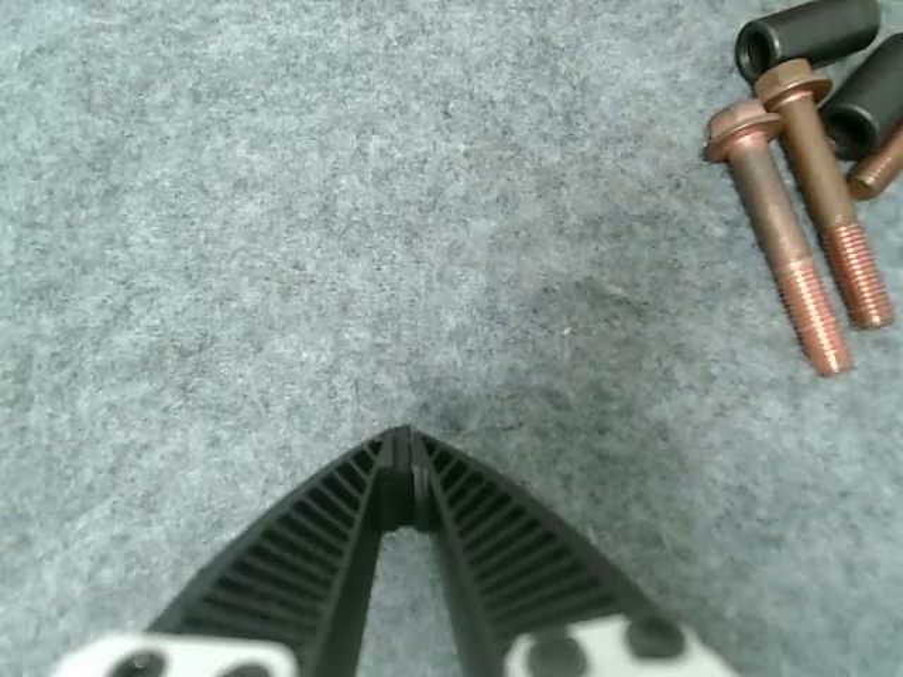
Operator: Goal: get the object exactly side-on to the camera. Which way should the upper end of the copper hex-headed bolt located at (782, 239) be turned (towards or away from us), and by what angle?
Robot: Turn it towards us by 13°.
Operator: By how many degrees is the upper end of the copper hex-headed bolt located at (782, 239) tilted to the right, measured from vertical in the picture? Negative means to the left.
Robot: -20
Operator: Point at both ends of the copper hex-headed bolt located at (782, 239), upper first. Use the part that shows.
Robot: (733, 105) and (832, 374)
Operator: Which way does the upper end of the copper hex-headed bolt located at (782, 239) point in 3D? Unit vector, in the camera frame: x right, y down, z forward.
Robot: (-0.23, -0.95, 0.21)
